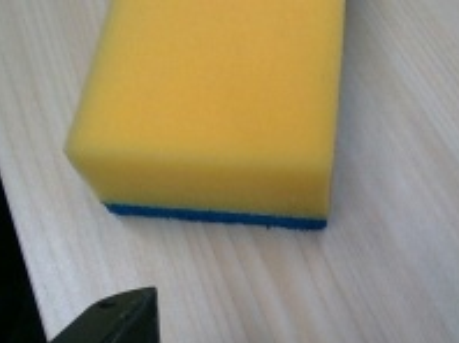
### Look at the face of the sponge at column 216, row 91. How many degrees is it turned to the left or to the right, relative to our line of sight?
10° left

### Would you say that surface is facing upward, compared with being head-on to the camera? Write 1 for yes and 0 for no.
1

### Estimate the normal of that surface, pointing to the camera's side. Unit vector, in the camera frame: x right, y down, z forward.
x=-0.12, y=-0.53, z=-0.84

